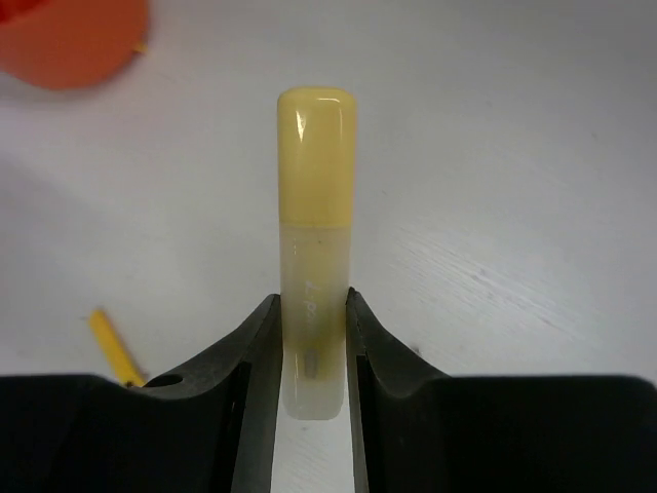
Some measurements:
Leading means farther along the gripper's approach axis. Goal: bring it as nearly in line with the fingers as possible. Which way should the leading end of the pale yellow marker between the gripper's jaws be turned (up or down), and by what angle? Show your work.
Ends: upper (313, 87); lower (316, 419)
Axis, lower to upper (right, down, forward): x=0.00, y=-0.95, z=-0.31
Fingers: x=0.00, y=-0.76, z=0.65
Result: turn it 58° down
